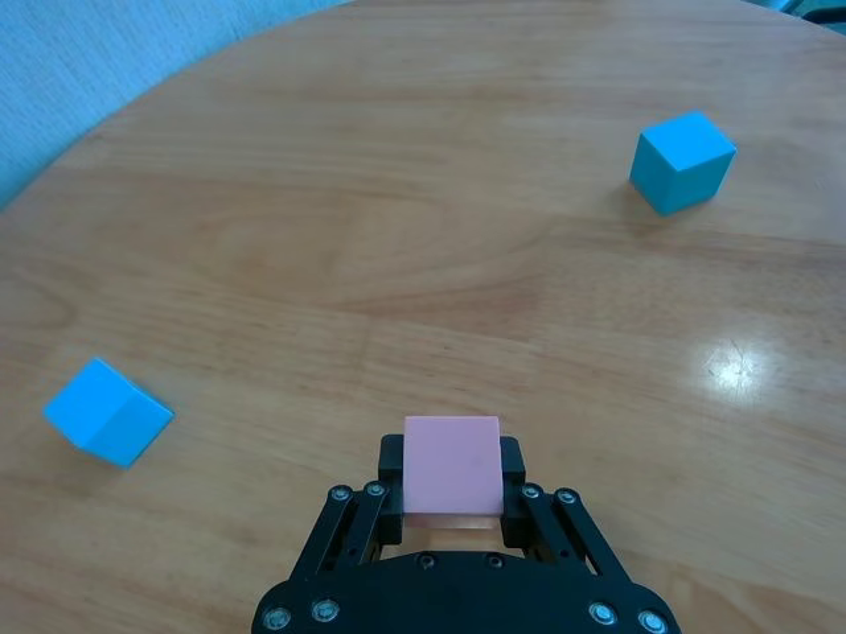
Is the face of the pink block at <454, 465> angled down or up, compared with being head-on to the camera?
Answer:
up
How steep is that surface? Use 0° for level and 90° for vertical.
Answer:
9°
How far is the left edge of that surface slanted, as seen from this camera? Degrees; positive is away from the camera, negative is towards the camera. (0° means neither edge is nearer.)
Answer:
0
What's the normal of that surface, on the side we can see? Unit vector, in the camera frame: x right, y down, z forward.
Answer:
[-0.05, -0.62, -0.78]
